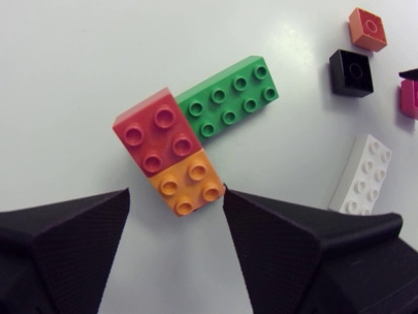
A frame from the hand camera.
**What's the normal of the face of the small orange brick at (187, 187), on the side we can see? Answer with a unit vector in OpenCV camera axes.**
[0.26, 0.34, -0.90]

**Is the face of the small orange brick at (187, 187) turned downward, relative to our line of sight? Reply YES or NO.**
YES

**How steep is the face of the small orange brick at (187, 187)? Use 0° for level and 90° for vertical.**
27°

